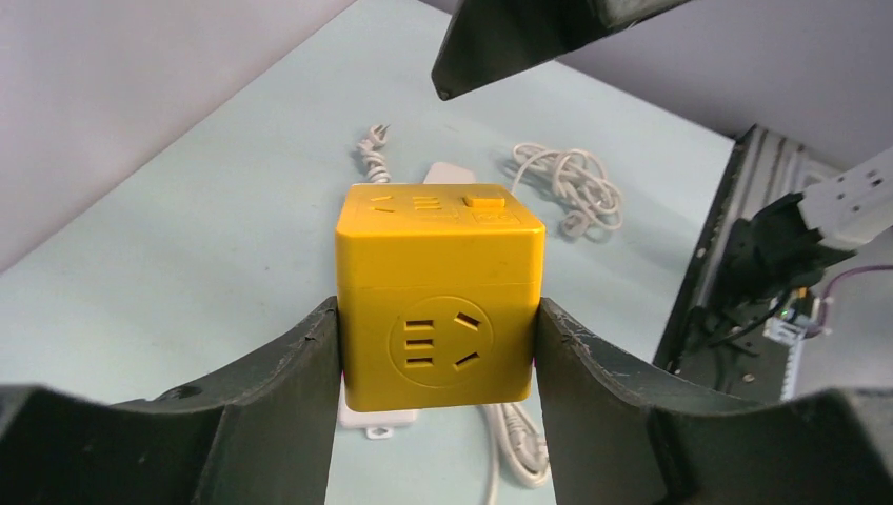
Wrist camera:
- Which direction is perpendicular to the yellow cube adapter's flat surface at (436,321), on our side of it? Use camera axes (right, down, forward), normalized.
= [0.12, 0.33, -0.94]
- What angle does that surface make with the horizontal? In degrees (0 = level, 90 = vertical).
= 49 degrees
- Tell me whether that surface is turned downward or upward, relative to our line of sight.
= Downward
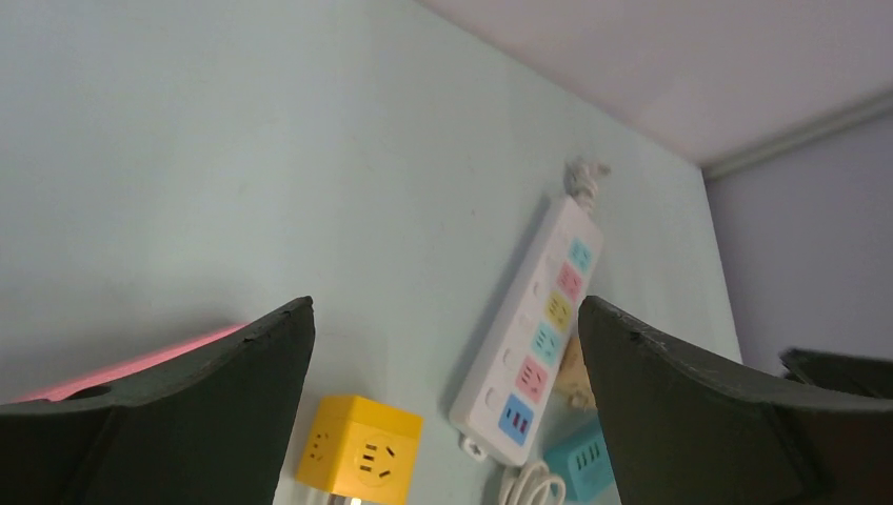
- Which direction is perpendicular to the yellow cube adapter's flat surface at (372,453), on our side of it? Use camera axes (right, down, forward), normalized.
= [0.59, -0.26, -0.76]
